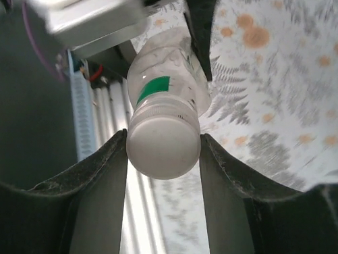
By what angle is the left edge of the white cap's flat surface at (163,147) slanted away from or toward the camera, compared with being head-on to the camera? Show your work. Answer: Normal (right, down, forward): (0.00, 0.38, -0.92)
Result: Away from the camera by 2°
